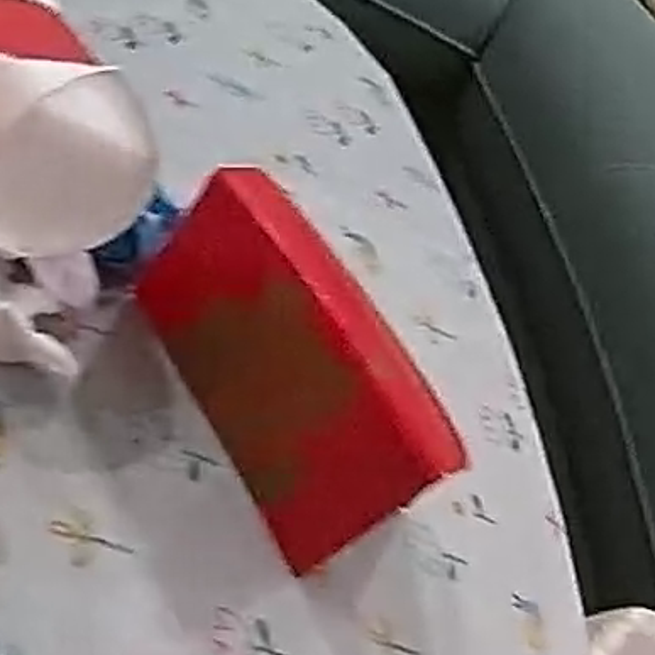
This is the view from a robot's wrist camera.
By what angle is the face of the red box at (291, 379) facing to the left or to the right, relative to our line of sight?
40 degrees left
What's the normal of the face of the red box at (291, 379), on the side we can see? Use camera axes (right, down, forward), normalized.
[-0.59, 0.21, -0.78]
